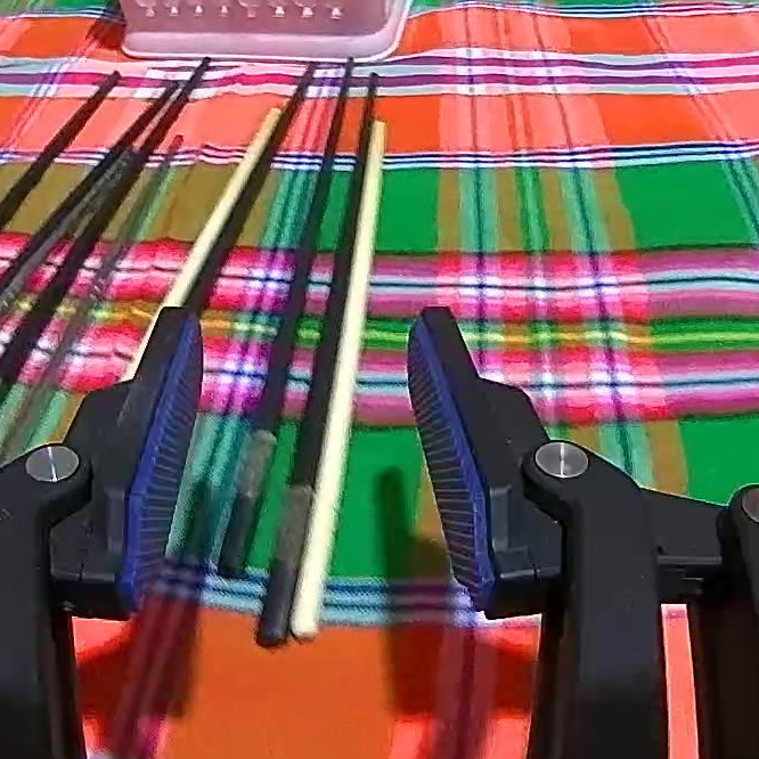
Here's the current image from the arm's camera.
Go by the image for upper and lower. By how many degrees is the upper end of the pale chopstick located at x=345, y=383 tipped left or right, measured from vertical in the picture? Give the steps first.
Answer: Ends: upper x=380, y=121; lower x=302, y=639
Result: 8° right
